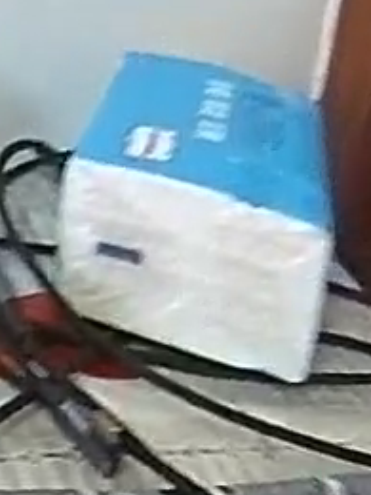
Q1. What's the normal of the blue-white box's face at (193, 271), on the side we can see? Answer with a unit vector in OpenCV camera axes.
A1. [-0.10, 0.35, -0.93]

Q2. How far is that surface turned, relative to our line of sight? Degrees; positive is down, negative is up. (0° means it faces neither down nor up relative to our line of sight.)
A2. 22

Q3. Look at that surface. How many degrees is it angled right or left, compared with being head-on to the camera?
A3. 6 degrees left

